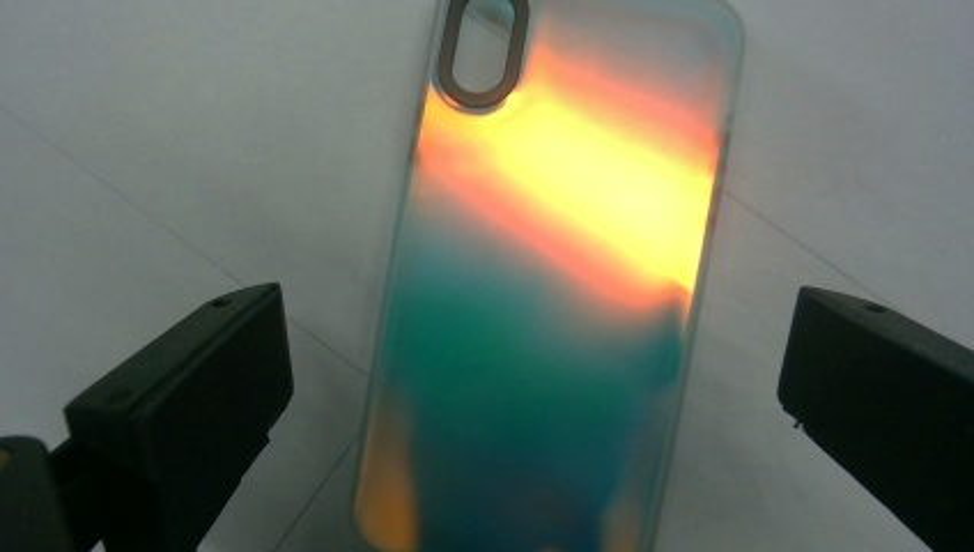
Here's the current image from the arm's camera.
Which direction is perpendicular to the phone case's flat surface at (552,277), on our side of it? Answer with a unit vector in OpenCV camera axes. [-0.04, 0.01, -1.00]
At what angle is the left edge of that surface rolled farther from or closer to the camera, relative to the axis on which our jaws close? Farther by 3 degrees
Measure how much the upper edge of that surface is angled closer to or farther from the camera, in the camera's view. Closer by 1 degree
